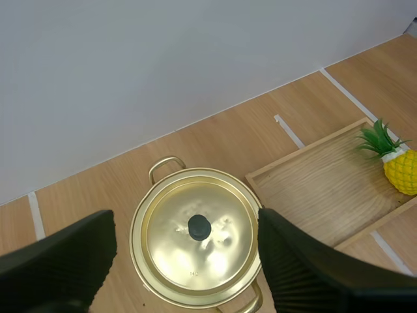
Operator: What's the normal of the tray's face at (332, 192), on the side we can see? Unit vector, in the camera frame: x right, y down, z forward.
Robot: x=-0.03, y=-0.49, z=-0.87
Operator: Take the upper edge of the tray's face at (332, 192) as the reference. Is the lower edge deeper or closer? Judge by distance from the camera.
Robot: closer
